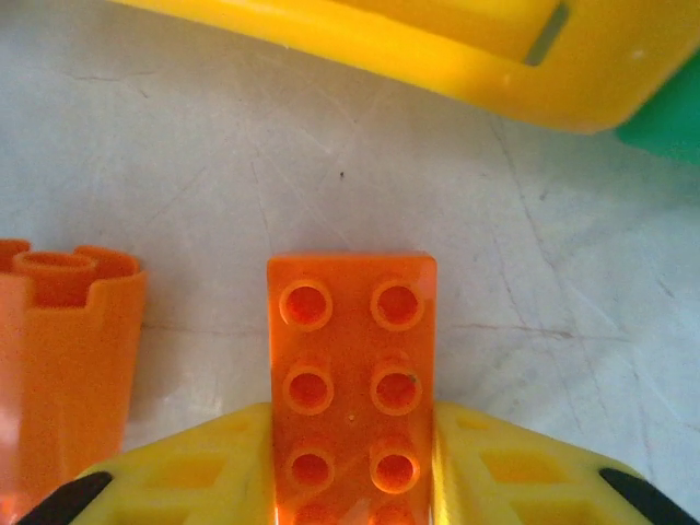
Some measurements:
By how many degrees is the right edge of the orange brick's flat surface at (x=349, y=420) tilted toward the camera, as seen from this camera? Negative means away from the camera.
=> 0
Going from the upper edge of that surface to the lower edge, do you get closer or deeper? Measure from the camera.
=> deeper
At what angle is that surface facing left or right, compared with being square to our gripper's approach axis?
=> 0°
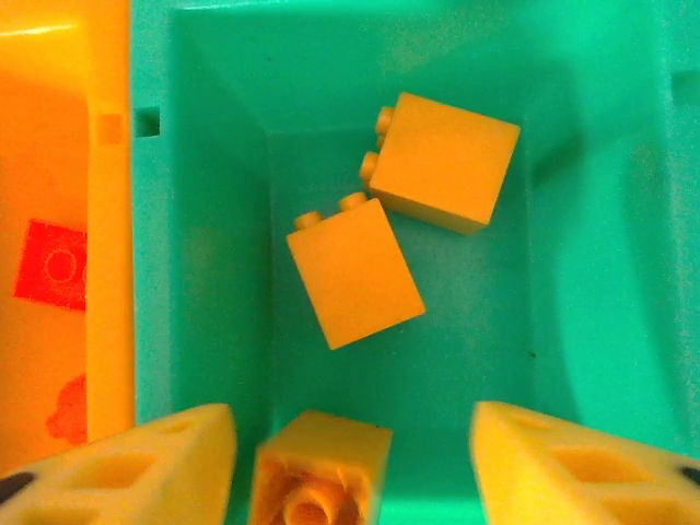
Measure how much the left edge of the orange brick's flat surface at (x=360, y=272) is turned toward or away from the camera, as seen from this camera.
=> away from the camera by 2°
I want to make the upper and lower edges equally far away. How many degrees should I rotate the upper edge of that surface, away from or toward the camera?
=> turn it toward the camera by 2°
